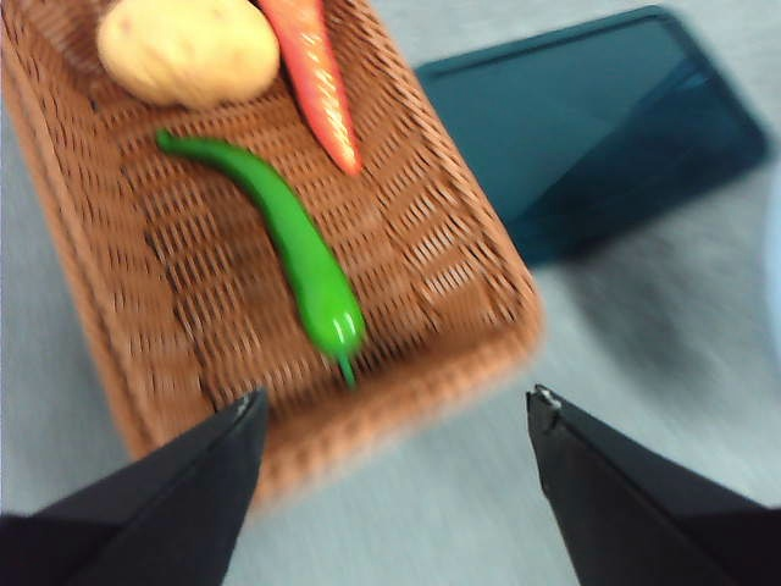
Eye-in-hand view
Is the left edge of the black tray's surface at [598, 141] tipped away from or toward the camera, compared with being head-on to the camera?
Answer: toward the camera
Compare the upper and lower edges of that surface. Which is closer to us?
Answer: the lower edge
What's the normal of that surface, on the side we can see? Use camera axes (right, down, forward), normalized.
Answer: (0.18, -0.36, -0.91)
